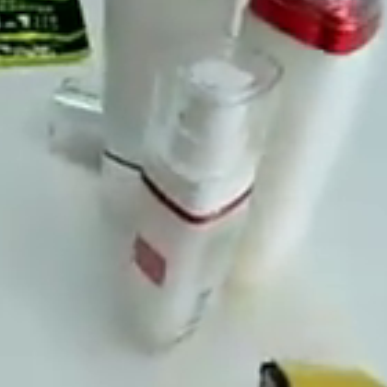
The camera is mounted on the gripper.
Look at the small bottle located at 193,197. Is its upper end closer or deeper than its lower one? closer
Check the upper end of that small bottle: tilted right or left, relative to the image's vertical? right
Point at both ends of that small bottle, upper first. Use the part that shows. 222,44 and 154,347
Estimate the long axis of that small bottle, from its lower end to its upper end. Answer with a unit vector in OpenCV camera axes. (0.16, -0.75, -0.64)
